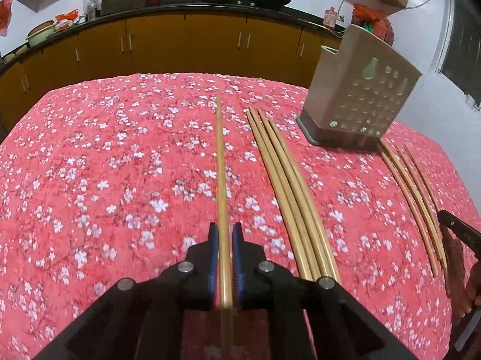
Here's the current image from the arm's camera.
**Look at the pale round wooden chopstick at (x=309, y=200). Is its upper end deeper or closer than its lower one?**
Deeper.

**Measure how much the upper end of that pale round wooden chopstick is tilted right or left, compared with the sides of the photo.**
22° left.

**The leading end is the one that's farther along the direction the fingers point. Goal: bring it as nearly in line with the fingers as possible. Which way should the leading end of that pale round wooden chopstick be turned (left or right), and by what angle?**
Turn it 9° right.

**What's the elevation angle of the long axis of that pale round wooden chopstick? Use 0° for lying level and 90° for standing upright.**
1°.

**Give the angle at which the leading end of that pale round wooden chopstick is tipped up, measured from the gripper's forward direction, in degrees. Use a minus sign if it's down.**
36

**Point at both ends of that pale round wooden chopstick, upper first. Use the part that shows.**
(x=270, y=119) and (x=338, y=284)

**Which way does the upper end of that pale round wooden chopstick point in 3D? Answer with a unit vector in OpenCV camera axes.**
(-0.18, -0.77, 0.61)

